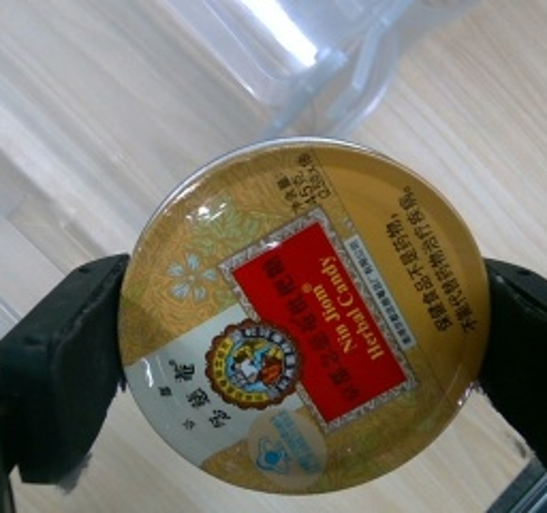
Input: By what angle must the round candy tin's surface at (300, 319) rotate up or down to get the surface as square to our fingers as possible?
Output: turn it 7° down
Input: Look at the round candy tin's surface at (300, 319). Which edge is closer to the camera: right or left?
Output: the left edge
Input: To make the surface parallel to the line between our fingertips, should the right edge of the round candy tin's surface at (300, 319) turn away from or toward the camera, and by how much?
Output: turn it 2° toward the camera
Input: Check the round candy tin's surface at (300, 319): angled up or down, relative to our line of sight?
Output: down
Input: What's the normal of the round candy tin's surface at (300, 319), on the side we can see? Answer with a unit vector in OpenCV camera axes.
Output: x=0.08, y=0.19, z=-0.98
